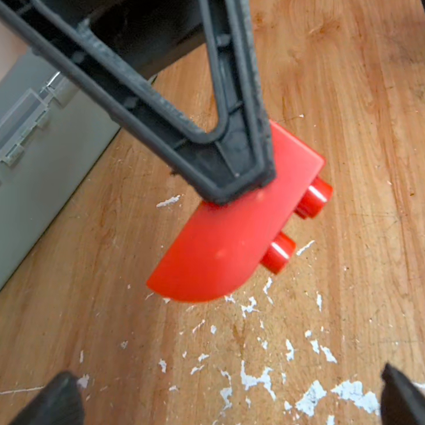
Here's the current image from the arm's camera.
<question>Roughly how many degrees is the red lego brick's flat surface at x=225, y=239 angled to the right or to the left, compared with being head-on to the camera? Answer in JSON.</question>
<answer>{"direction": "left", "degrees": 16}</answer>
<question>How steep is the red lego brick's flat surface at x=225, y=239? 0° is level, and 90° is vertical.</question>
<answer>29 deg</answer>
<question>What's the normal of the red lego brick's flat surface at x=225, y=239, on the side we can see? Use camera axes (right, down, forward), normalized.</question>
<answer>[-0.31, -0.03, -0.95]</answer>
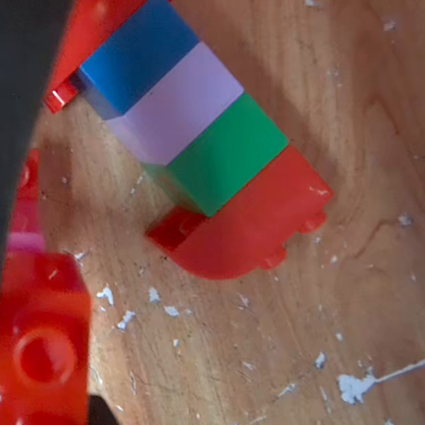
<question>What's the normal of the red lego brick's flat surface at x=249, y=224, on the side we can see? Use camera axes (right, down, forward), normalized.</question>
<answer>[0.36, 0.12, -0.92]</answer>
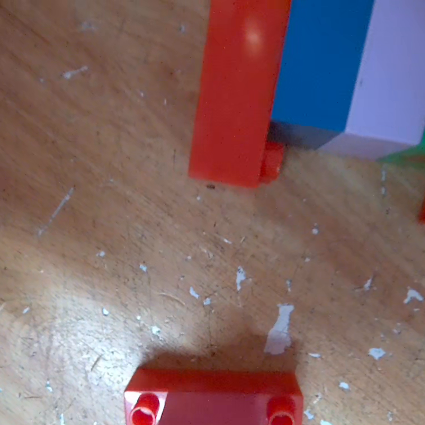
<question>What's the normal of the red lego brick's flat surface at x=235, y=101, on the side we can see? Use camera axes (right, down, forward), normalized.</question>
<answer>[-0.04, 0.01, -1.00]</answer>
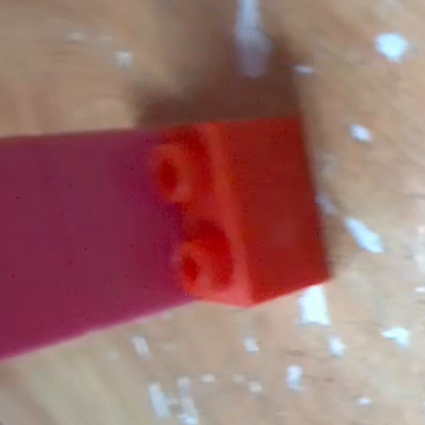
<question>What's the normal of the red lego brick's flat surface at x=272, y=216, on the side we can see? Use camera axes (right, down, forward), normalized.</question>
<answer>[0.53, -0.01, -0.85]</answer>
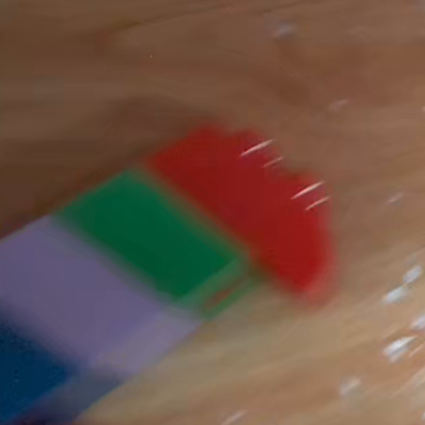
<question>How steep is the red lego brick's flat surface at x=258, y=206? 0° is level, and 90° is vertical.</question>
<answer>2 deg</answer>
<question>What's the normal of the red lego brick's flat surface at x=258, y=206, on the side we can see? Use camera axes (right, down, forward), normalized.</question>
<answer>[-0.20, -0.25, -0.95]</answer>
